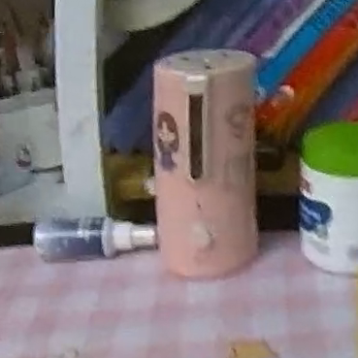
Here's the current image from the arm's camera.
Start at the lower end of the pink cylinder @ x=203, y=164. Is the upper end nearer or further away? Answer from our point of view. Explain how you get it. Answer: Ends: upper x=205, y=50; lower x=208, y=278
Axis, lower to upper (right, down, forward): (-0.07, -0.93, -0.35)
Result: nearer
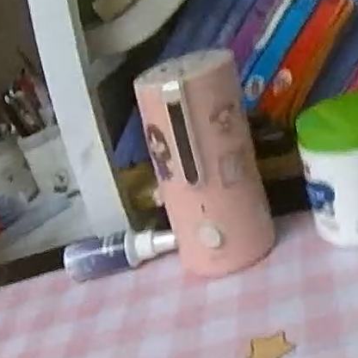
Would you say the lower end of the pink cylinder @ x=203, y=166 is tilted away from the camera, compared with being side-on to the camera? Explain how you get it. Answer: Ends: lower x=233, y=274; upper x=181, y=56
Axis, upper to lower (right, down, forward): (0.27, 0.90, 0.34)
Result: yes
